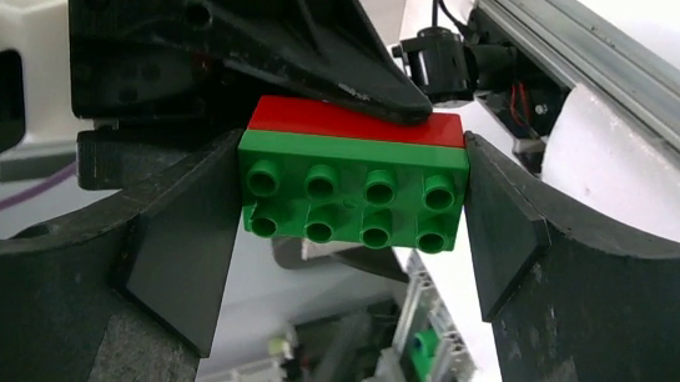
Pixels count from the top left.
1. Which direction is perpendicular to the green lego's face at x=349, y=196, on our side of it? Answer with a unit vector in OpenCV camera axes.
(-0.09, 0.58, -0.81)
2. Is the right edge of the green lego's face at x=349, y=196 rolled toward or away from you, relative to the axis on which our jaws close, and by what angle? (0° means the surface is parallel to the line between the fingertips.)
toward me by 1 degree
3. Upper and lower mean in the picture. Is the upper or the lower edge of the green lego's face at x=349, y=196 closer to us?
the upper edge
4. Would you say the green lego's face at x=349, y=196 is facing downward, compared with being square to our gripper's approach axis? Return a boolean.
false
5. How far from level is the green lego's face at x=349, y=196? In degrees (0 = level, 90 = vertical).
68 degrees
